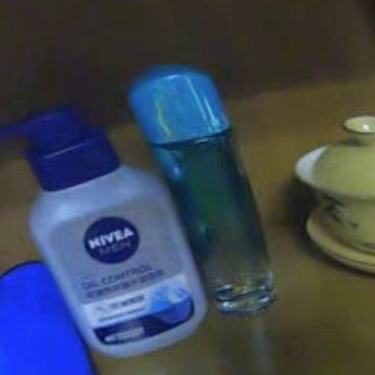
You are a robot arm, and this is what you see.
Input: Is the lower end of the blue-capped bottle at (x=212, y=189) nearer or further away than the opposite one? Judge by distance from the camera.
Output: further away
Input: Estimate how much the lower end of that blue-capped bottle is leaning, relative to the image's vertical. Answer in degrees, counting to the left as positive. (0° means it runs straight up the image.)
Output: -20
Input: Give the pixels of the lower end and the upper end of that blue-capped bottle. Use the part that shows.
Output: (x=249, y=315) and (x=160, y=69)
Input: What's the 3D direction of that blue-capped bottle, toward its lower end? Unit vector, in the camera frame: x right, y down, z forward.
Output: [0.25, 0.87, 0.42]
